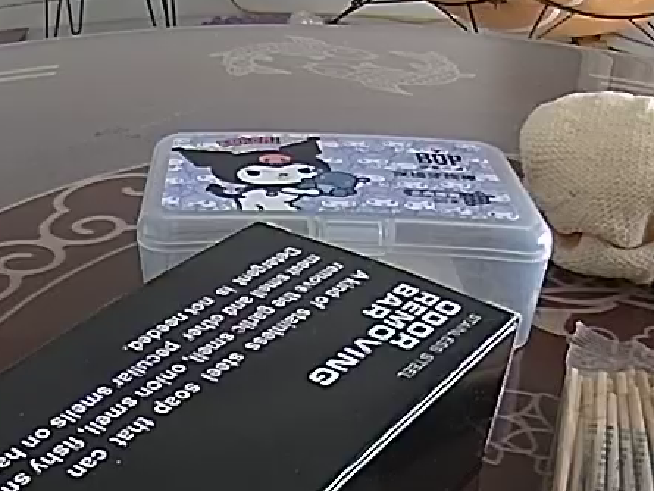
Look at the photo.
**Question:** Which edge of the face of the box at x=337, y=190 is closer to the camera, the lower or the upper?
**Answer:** The lower edge

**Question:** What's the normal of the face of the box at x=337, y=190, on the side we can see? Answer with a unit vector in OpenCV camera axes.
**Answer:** (0.05, -0.88, -0.47)

